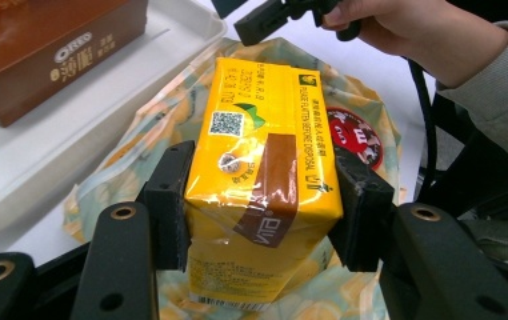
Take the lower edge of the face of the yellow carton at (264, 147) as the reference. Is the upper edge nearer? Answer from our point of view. no
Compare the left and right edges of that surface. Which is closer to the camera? the left edge
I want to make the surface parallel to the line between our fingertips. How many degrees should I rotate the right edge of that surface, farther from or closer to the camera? turn it 6 deg closer to the camera
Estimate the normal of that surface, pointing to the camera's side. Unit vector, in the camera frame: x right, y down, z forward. [0.18, -0.57, -0.80]
